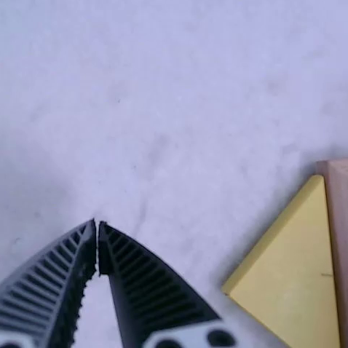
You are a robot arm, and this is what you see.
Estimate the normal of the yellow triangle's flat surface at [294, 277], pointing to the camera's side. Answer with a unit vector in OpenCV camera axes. [0.21, -0.01, -0.98]
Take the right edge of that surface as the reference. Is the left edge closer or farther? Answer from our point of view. closer
